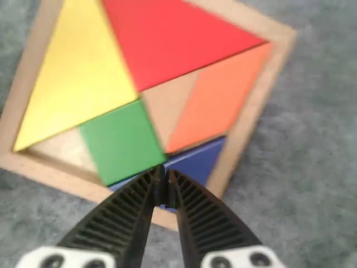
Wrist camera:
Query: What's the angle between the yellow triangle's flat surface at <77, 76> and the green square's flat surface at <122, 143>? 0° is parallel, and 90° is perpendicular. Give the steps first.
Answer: Normal (right, down, forward): (0.03, 0.18, -0.98)
Other normal: (0.02, 0.15, -0.99)
Result: 2°.
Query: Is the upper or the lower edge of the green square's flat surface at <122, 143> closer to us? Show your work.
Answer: Normal (right, down, forward): (0.02, 0.15, -0.99)
Result: Upper.
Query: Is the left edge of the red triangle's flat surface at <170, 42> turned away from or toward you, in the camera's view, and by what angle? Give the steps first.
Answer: Normal (right, down, forward): (0.05, 0.18, -0.98)
Result: 1° toward.
